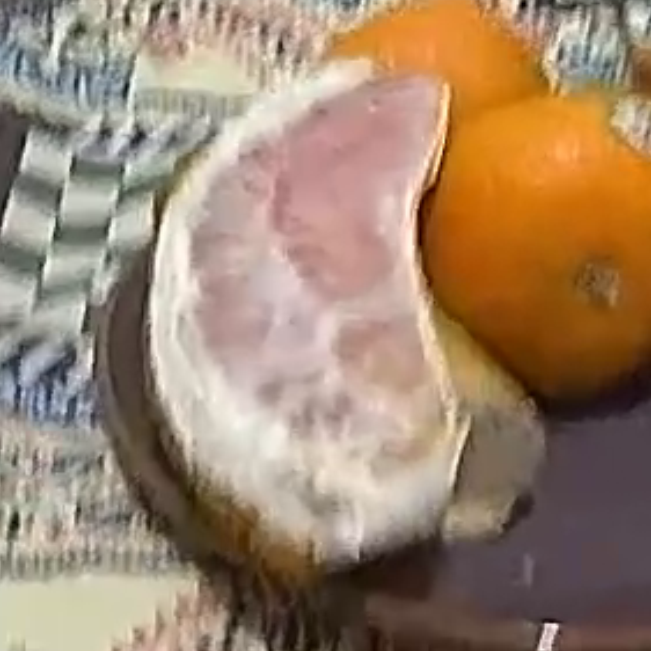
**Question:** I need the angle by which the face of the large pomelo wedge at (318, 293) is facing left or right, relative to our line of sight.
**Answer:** 2° left.

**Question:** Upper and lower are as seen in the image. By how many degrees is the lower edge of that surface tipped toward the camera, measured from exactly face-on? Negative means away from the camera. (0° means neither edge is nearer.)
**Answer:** 43

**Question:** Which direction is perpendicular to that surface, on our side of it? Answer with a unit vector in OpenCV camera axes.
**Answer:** (-0.02, -0.67, -0.74)

